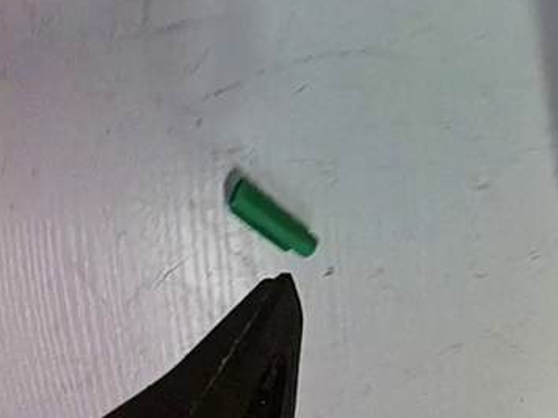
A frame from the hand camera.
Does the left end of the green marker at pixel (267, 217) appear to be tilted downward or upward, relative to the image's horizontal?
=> Up
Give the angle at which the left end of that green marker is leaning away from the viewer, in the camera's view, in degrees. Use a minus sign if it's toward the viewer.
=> -22
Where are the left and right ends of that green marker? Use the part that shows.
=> (223, 181) and (312, 251)
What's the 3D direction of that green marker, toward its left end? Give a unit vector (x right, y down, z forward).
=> [-0.72, -0.58, -0.38]
